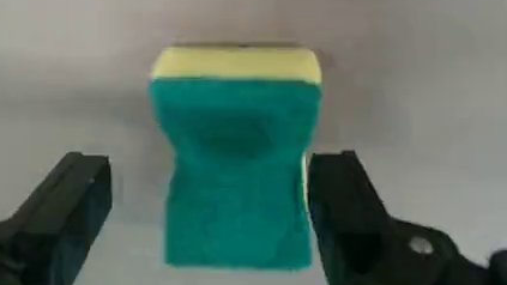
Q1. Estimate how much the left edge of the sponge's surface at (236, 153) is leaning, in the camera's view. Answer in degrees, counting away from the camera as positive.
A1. 5

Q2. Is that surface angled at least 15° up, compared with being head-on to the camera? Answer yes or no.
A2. no

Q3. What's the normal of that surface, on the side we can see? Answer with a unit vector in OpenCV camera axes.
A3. [-0.04, 0.60, -0.80]

